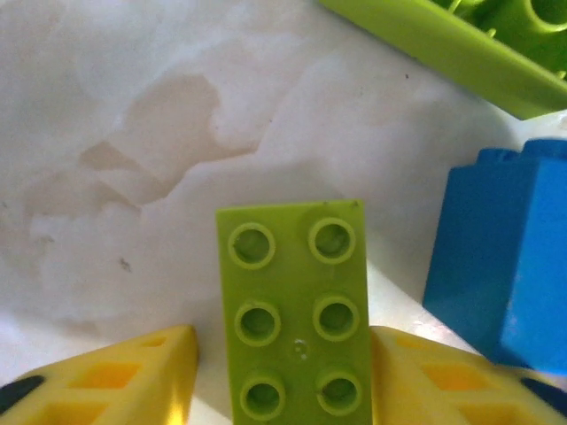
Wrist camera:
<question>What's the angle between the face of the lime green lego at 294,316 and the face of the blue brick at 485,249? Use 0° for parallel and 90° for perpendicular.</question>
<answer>85°</answer>
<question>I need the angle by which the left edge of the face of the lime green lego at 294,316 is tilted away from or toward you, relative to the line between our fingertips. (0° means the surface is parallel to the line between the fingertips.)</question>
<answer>2° away</answer>
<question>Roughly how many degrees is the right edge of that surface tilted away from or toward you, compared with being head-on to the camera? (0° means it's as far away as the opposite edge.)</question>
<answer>0°</answer>
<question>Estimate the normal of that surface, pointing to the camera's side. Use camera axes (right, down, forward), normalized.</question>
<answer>x=-0.02, y=0.03, z=-1.00</answer>
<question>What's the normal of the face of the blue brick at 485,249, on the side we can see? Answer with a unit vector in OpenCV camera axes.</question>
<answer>x=-0.98, y=-0.19, z=-0.08</answer>
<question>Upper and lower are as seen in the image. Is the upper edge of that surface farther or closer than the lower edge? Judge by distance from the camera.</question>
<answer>Farther</answer>
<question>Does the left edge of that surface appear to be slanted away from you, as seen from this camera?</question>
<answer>Yes</answer>
